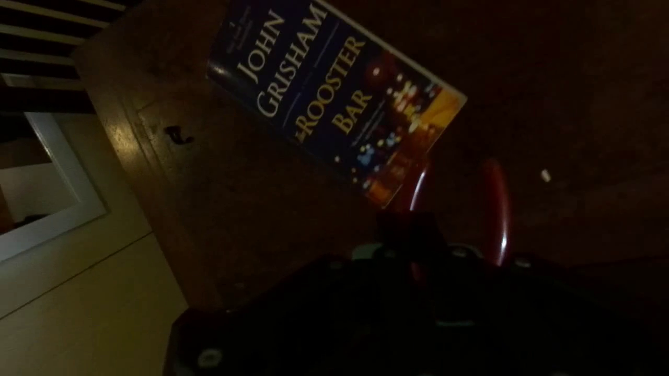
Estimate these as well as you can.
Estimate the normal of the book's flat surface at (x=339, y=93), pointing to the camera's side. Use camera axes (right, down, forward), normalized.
(-0.38, 0.28, -0.88)
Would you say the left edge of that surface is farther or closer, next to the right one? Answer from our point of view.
Farther
